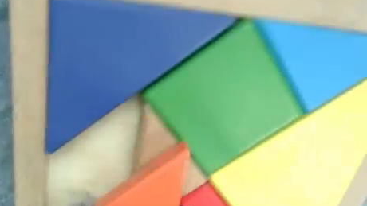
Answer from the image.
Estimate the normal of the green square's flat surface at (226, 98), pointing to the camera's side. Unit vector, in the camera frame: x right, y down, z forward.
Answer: [0.21, 0.35, -0.91]
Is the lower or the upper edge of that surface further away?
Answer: the lower edge
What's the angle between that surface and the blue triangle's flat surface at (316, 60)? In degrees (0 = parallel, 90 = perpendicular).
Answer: 0 degrees
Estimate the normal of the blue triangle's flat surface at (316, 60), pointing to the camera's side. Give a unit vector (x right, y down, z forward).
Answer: [0.21, 0.34, -0.92]
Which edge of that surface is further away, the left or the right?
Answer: the right edge
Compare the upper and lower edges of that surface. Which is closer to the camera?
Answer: the upper edge
